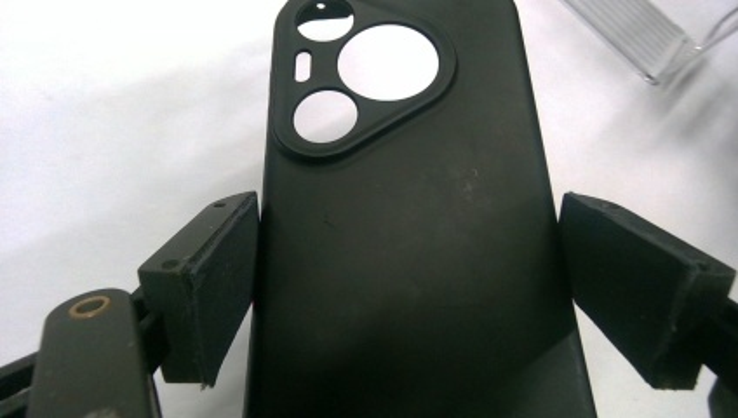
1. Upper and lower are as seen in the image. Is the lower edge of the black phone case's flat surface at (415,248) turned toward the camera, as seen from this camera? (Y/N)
Y
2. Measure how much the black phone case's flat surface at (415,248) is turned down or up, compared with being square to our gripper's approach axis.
37° up
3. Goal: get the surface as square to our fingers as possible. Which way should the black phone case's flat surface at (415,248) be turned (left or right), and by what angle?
turn it 4° right
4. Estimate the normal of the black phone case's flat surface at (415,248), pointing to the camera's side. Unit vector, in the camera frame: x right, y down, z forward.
(-0.06, -0.33, -0.94)
